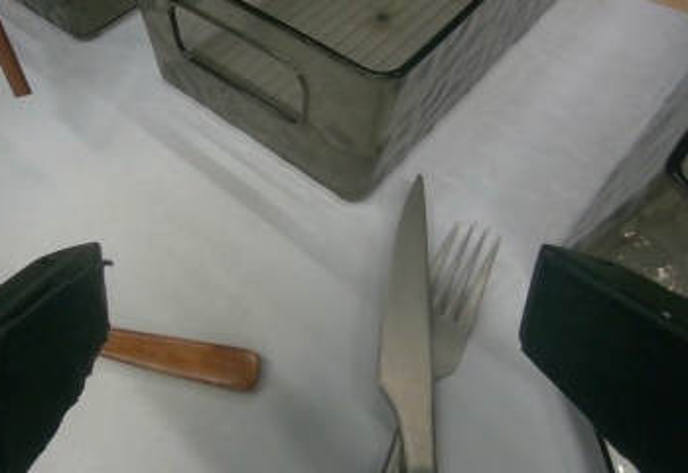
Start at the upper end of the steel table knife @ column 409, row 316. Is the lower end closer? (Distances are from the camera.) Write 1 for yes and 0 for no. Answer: 1
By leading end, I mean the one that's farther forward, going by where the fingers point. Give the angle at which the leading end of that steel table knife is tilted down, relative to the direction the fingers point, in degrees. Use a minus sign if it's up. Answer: -46
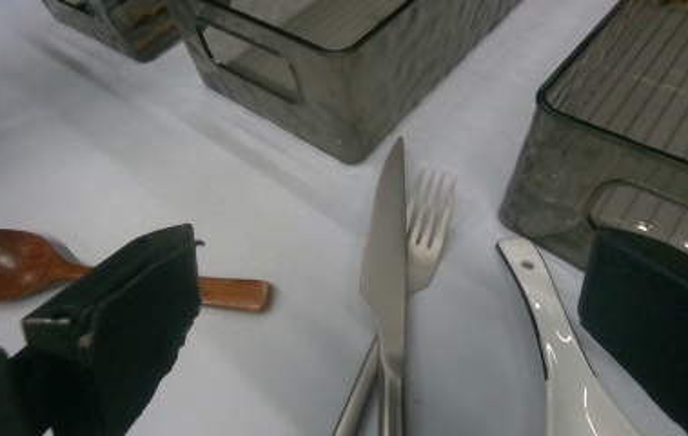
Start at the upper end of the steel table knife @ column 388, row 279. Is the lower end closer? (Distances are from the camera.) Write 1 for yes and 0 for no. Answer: 1
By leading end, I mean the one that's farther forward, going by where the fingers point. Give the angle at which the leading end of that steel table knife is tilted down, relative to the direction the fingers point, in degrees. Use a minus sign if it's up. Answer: -42
